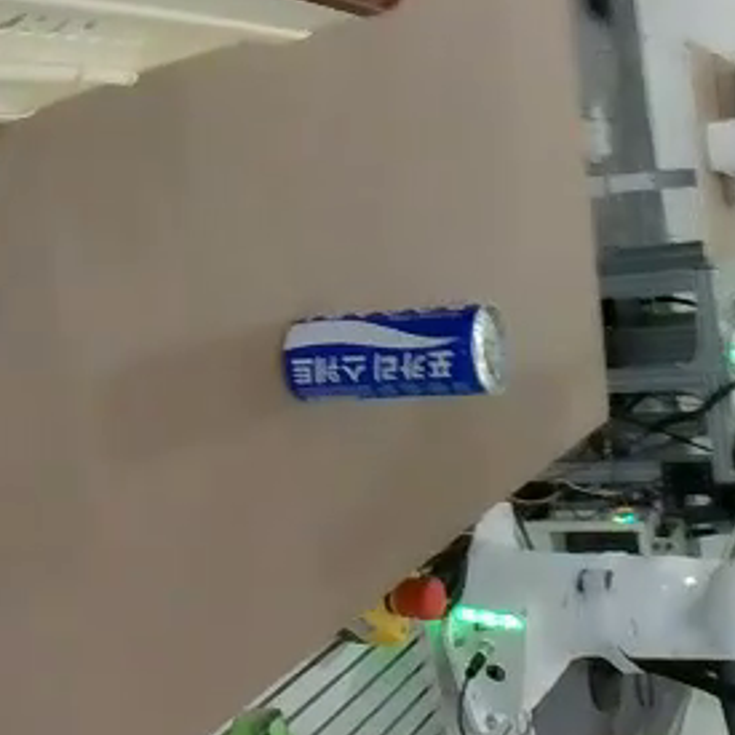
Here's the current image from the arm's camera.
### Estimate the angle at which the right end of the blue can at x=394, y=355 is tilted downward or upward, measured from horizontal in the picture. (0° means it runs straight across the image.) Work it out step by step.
Ends: right x=504, y=348; left x=284, y=362
Result: Up by 4°.

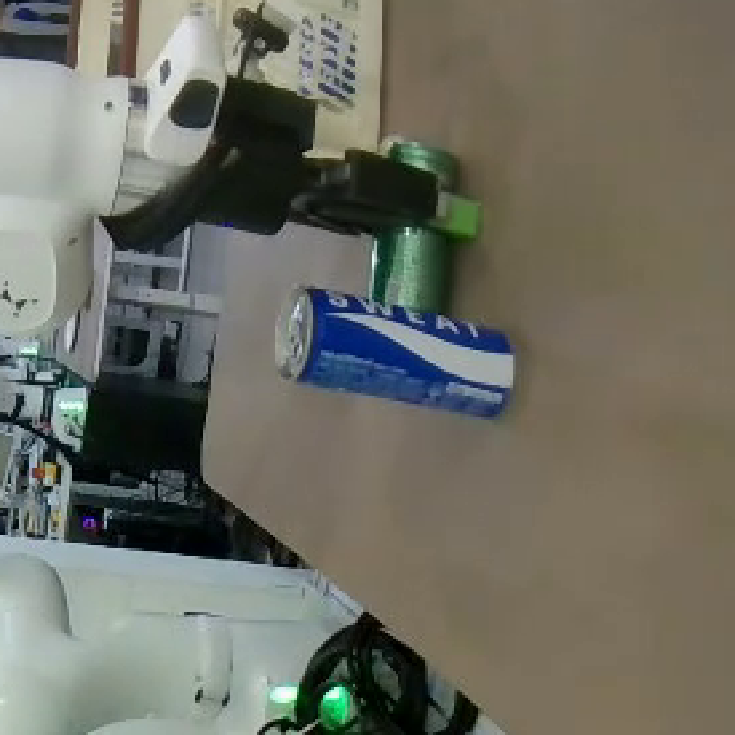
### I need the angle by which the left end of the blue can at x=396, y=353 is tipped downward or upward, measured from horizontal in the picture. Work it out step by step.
Ends: left x=278, y=328; right x=513, y=381
Result: Up by 13°.

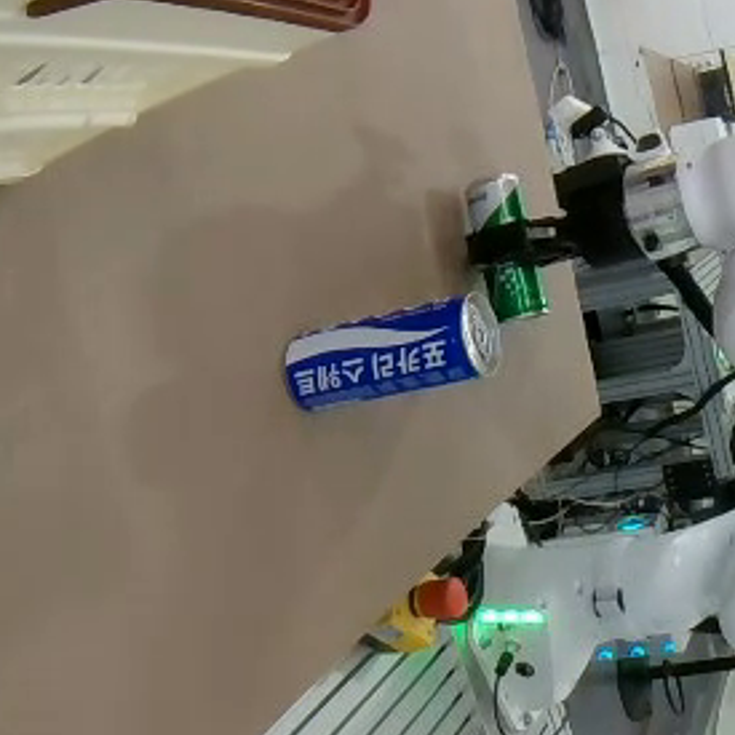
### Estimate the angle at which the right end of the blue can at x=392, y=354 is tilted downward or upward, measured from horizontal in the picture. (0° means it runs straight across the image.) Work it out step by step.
Ends: right x=499, y=332; left x=286, y=378
Result: Up by 12°.

